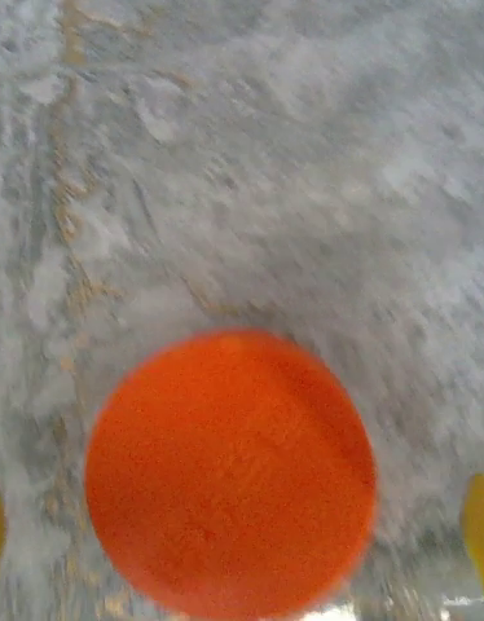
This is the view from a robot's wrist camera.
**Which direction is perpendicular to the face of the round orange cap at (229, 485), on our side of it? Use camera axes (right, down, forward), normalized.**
x=-0.08, y=0.02, z=-1.00

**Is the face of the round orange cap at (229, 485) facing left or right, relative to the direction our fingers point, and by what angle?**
7° left

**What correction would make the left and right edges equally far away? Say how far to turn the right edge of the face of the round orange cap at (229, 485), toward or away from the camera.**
turn it 7° away from the camera

